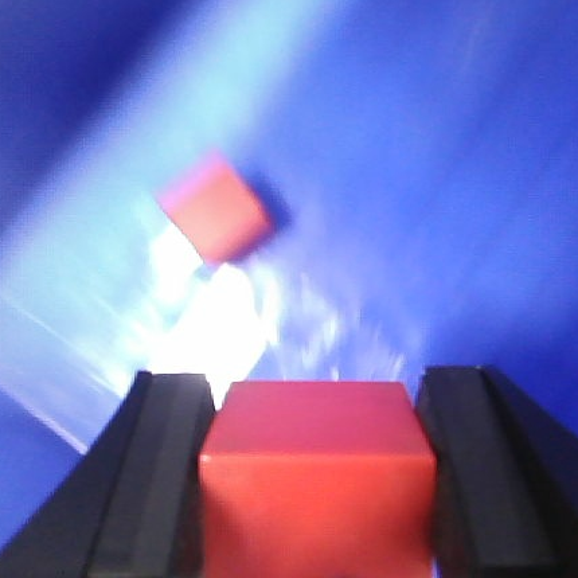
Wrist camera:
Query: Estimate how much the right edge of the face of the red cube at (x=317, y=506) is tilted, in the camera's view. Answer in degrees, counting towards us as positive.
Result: -4
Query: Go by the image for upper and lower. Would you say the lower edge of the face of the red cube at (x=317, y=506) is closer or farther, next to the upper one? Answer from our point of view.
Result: farther
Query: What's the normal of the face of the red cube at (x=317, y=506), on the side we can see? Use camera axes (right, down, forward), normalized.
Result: x=0.02, y=0.29, z=-0.96
